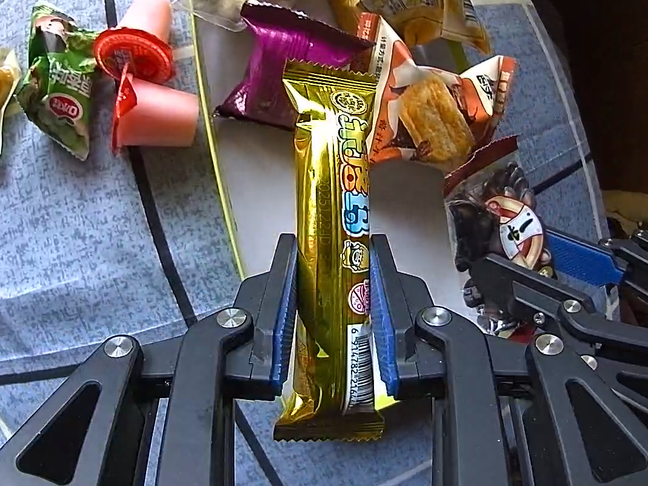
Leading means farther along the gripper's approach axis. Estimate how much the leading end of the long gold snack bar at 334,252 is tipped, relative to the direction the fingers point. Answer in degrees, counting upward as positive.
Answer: 54
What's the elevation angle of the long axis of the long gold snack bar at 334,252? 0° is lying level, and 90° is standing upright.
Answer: 9 degrees.
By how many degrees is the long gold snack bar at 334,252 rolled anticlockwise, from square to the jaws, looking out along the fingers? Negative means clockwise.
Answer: -1
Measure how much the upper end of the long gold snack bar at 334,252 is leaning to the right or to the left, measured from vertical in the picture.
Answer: 0 degrees.
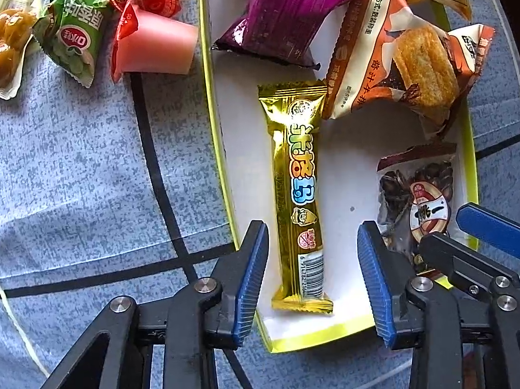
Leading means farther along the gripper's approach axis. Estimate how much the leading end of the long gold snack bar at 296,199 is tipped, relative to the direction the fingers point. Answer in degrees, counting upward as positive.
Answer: 74
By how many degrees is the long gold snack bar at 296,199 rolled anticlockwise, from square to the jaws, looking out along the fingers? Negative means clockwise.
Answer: 4
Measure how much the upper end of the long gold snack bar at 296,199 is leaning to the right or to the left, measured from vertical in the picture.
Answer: To the left by 4 degrees.
